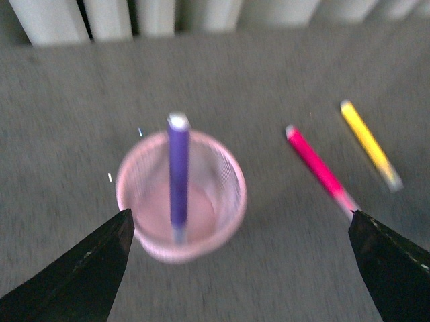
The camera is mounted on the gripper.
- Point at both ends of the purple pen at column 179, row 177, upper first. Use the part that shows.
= column 180, row 113 and column 178, row 243
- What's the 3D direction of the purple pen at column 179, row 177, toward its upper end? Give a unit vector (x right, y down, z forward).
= x=0.09, y=-0.83, z=-0.55
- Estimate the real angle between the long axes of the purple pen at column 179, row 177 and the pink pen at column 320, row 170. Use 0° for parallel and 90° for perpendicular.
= 61°
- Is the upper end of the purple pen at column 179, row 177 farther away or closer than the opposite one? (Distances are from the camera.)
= closer
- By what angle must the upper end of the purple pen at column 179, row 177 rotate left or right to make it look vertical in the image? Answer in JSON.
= {"turn": "left", "degrees": 1}
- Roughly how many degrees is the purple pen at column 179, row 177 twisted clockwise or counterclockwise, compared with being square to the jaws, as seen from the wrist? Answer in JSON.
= {"direction": "clockwise", "degrees": 4}
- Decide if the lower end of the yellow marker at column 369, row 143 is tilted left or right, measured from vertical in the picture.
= right
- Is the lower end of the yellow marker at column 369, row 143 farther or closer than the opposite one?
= closer
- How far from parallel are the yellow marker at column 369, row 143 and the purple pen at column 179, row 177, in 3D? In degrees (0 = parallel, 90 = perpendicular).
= 60°
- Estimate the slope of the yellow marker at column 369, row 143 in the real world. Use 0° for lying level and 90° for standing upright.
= 2°
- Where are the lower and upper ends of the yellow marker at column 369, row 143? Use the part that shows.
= column 398, row 189 and column 342, row 101
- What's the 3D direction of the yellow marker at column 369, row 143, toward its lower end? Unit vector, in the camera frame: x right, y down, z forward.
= x=0.35, y=0.87, z=-0.36
